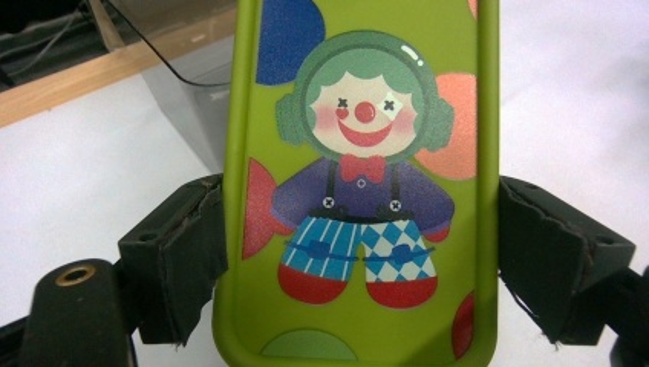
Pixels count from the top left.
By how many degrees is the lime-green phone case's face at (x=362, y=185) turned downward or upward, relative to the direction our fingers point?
Upward by 21 degrees.
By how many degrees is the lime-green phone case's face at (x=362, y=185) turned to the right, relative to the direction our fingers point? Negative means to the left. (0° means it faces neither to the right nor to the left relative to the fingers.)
-4
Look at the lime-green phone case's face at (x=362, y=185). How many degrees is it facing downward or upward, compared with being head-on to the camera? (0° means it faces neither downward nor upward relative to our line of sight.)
Upward by 3 degrees.
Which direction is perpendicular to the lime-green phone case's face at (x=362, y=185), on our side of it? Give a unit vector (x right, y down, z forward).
(-0.06, -0.06, -1.00)
